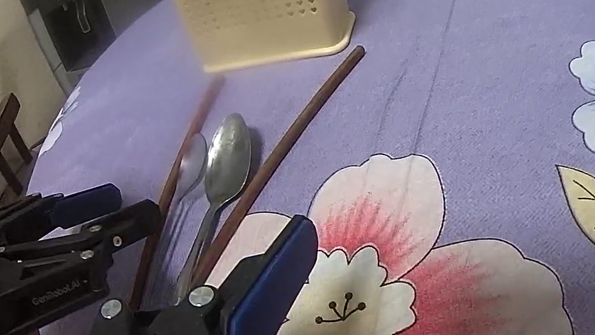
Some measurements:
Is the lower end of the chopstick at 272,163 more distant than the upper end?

No.

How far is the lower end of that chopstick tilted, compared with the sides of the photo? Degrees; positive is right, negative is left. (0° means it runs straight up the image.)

-35

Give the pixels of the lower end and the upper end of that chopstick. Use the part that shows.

194,286 and 362,46

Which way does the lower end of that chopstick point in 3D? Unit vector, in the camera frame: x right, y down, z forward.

x=-0.53, y=0.76, z=-0.38

